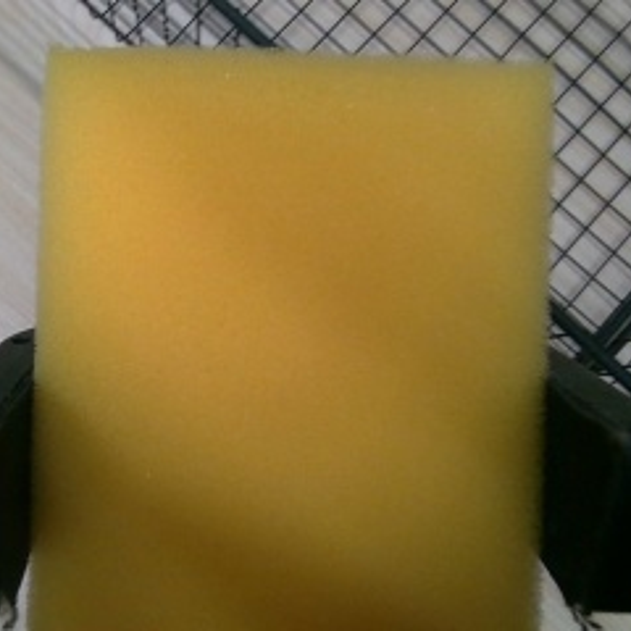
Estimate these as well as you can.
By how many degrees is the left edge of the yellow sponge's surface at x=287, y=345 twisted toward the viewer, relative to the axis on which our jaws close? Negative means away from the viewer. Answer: 0
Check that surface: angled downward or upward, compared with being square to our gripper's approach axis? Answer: Up
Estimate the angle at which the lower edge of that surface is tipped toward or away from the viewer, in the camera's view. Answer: 5° away
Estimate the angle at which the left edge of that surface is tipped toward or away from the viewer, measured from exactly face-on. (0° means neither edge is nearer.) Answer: 7° toward
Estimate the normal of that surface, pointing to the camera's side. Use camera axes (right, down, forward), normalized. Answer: (0.18, 0.04, -0.98)
